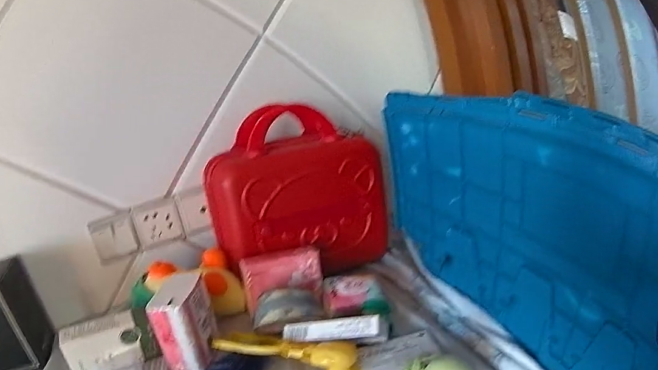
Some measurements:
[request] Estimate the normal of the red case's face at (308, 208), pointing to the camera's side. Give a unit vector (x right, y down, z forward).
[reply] (0.44, 0.15, -0.89)
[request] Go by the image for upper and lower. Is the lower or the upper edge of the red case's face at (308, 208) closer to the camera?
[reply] The upper edge
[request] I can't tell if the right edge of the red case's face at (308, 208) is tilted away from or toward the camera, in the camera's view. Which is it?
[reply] Away from the camera
